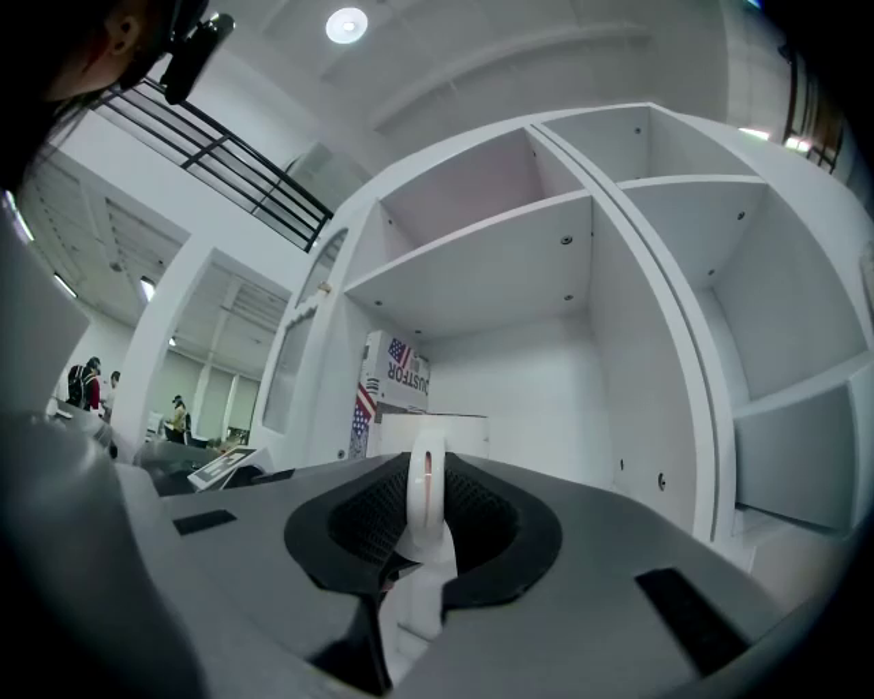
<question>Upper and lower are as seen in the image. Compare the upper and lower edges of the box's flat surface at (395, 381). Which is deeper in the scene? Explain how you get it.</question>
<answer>Normal (right, down, forward): (0.86, -0.19, -0.48)
Result: The upper edge.</answer>
